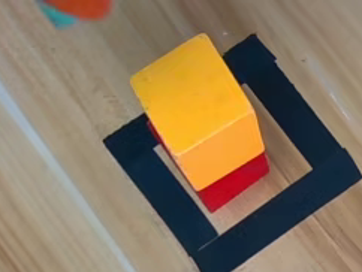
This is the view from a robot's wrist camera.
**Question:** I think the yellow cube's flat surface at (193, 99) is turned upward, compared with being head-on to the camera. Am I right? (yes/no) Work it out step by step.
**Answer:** Normal (right, down, forward): x=-0.25, y=-0.42, z=-0.87
Result: yes

